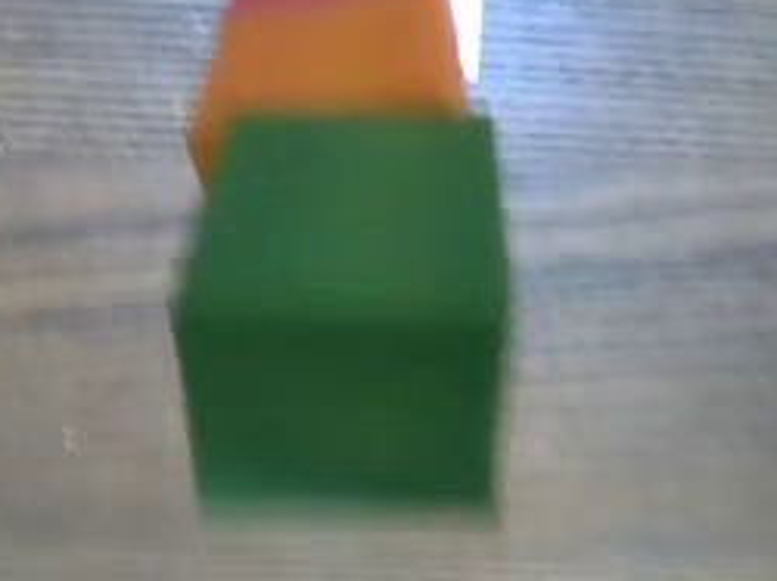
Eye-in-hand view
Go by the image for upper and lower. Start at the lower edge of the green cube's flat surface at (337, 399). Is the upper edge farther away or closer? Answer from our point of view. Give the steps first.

Normal (right, down, forward): [-0.05, 0.62, -0.79]
Result: closer

